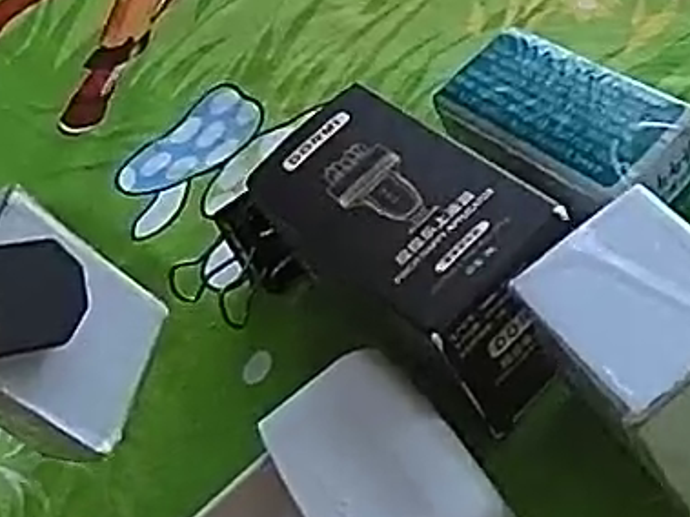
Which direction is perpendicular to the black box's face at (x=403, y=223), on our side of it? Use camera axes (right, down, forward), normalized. [-0.42, -0.62, -0.66]
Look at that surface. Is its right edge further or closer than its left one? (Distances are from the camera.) Closer.
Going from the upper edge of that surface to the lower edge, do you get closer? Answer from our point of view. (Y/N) Y
